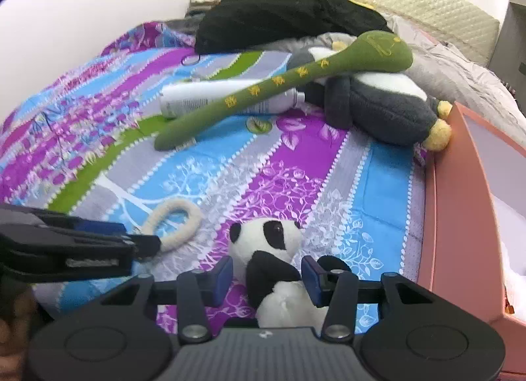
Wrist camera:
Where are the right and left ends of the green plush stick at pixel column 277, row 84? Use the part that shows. column 408, row 44 and column 154, row 146
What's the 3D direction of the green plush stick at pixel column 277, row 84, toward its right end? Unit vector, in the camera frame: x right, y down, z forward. [0.90, -0.44, 0.00]
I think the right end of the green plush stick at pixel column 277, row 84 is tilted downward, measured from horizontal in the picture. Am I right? nope
